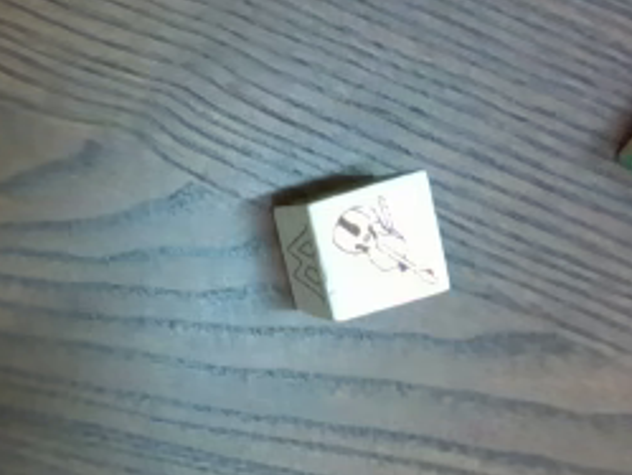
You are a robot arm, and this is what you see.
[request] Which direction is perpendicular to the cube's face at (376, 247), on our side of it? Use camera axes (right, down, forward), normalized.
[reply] (0.31, 0.02, -0.95)
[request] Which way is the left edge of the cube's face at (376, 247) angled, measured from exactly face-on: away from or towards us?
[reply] Towards.
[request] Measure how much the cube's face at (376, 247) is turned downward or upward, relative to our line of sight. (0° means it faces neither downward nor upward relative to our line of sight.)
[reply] Down by 2 degrees.
